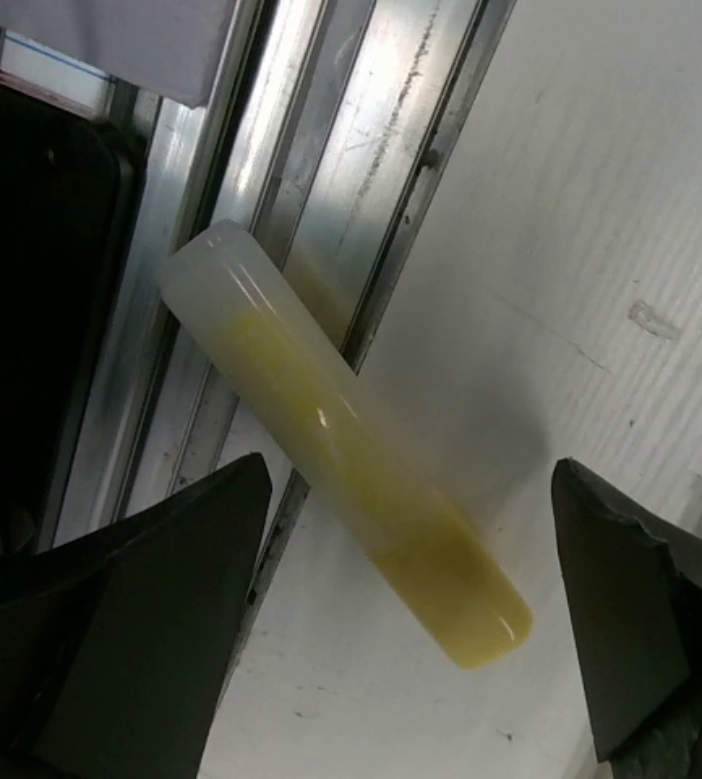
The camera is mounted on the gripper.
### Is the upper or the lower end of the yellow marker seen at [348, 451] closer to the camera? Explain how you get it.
Ends: lower [510, 654]; upper [185, 244]
Axis, upper to lower (right, down, forward): (0.60, 0.79, 0.14)
Result: Upper.

